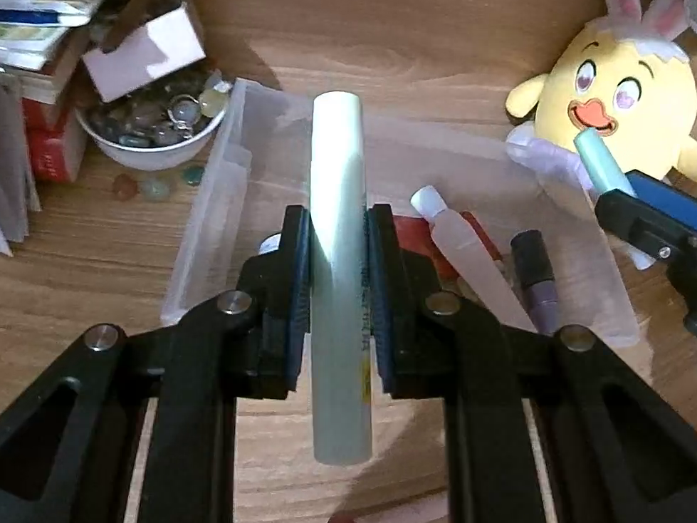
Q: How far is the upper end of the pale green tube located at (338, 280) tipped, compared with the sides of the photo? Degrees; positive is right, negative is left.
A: 0
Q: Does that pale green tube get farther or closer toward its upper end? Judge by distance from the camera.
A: farther
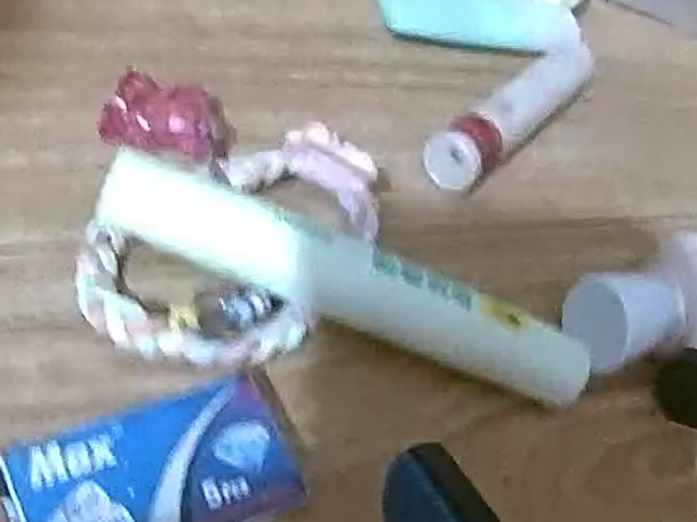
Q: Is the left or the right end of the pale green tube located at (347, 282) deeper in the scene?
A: right
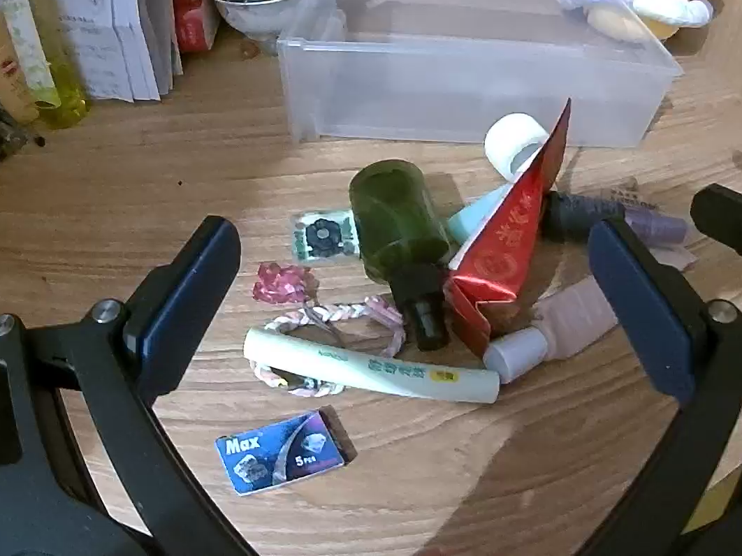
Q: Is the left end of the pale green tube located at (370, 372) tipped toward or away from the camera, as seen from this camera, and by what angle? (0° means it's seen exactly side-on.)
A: 1 deg away
